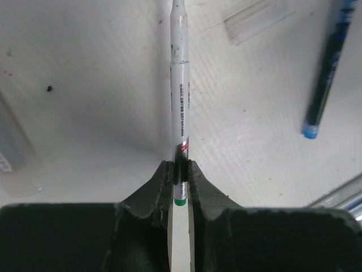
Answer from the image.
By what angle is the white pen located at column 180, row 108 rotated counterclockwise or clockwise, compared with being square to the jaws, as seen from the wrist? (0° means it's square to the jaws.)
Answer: 0°
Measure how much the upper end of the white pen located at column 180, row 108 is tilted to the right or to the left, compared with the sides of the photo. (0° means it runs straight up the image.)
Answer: left by 1°
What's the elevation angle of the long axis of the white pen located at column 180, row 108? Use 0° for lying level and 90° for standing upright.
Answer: 2°
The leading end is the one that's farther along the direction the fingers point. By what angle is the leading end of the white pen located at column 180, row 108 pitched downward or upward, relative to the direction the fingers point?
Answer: up by 68°
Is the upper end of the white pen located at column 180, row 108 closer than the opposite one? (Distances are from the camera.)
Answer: yes
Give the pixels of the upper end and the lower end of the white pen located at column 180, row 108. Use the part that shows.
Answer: column 178, row 0 and column 181, row 205
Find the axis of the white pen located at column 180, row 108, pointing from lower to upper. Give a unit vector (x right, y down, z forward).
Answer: (-0.01, -0.89, -0.46)
